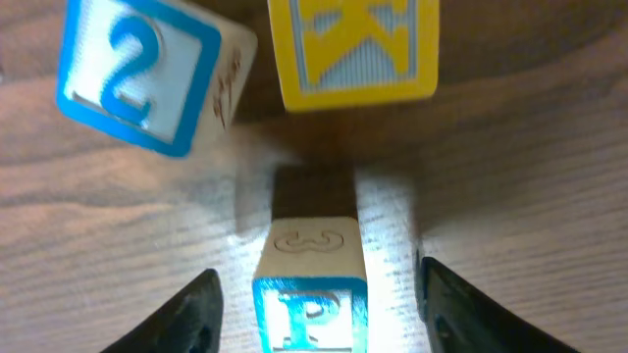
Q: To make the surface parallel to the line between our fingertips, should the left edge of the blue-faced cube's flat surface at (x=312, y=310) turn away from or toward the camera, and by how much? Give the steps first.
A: Normal (right, down, forward): (-0.03, 0.36, -0.93)
Line between the fingertips: (1.00, 0.01, 0.00)
Result: Turn it 2° toward the camera.
